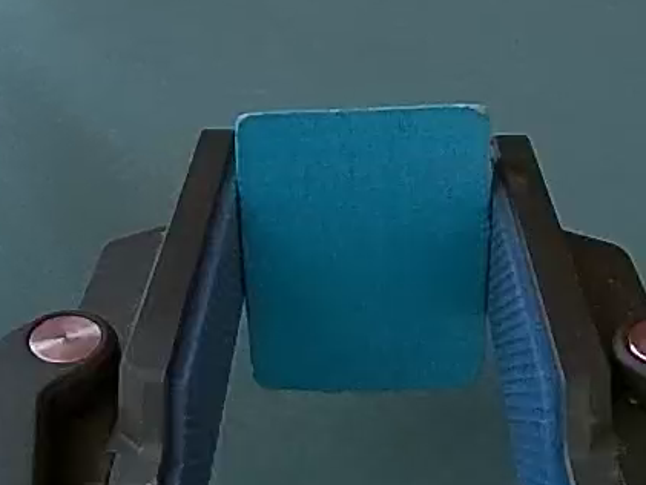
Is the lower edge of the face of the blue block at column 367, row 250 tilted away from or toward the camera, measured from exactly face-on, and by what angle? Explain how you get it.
Normal (right, down, forward): x=-0.05, y=0.43, z=-0.90
Result: Away from the camera by 26°.
